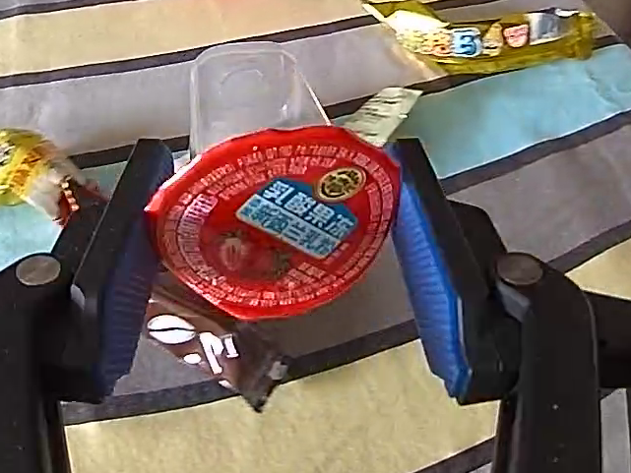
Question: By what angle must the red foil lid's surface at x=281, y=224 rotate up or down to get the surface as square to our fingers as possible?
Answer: turn it up by 3°

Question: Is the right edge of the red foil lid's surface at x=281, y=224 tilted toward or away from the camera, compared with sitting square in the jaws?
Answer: away from the camera

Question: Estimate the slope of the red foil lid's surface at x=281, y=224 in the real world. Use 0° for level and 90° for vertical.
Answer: 70°

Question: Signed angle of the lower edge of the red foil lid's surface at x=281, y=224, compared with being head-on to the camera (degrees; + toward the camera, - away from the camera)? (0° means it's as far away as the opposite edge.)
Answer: -40

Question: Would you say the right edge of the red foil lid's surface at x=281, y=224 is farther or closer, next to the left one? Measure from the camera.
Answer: farther

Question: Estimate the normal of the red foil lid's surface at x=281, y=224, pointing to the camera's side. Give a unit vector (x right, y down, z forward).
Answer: (0.23, 0.65, -0.73)

